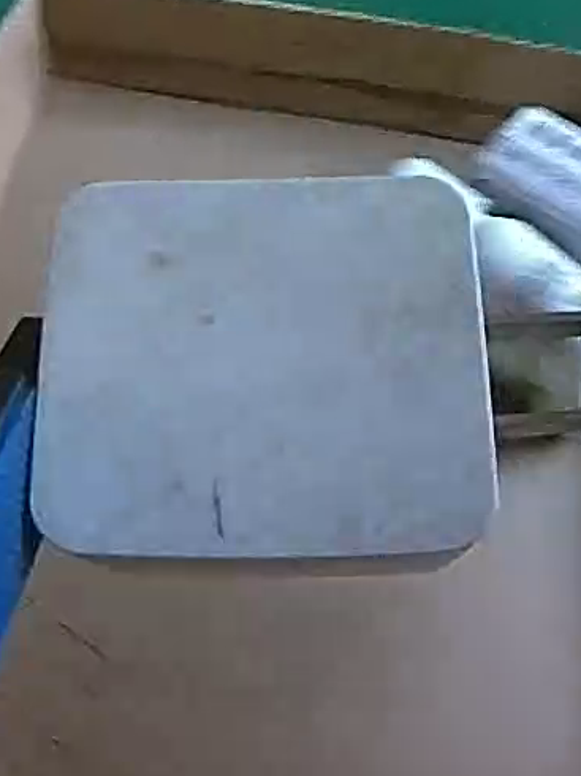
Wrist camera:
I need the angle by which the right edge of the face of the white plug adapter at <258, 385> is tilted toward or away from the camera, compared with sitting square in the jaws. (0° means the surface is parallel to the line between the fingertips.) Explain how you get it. Normal (right, down, forward): (-0.03, -0.25, -0.97)
Line between the fingertips: (1.00, 0.01, -0.03)
Result: 0°.
